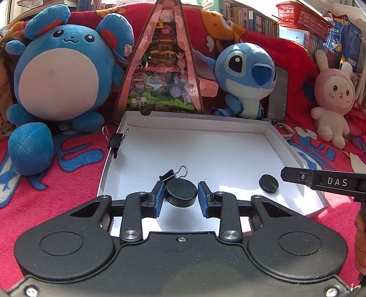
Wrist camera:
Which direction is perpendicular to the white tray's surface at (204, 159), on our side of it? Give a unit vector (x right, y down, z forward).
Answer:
(0.15, -0.76, -0.63)
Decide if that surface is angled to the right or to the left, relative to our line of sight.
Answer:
Right.
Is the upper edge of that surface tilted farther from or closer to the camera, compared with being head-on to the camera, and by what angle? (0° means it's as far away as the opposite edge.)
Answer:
47 deg farther.
